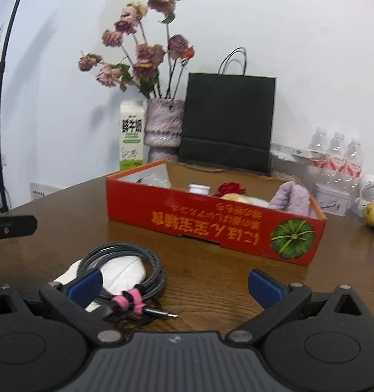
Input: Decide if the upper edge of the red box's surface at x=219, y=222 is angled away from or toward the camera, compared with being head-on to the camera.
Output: Toward the camera.
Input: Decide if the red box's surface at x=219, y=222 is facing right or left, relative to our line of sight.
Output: Left.
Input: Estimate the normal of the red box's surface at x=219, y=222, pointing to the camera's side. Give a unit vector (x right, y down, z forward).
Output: (-0.33, 0.29, -0.90)
